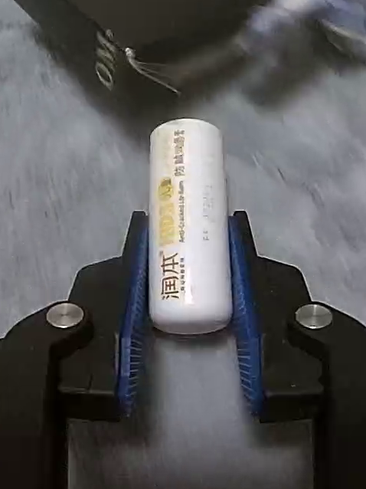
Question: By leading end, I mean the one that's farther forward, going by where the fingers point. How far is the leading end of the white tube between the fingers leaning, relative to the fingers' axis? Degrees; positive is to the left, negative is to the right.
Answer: 1

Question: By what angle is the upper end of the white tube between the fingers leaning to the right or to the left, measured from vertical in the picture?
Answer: to the left by 1°

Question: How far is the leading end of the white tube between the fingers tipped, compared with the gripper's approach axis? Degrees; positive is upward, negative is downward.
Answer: 34

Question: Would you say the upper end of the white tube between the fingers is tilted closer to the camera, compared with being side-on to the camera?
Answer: no

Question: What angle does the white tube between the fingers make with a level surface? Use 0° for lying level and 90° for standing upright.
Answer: 2°

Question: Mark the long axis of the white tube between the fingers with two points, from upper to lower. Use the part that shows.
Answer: (x=187, y=119) and (x=190, y=334)

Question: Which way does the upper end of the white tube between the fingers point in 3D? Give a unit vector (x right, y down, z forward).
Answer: [0.00, -0.91, 0.41]

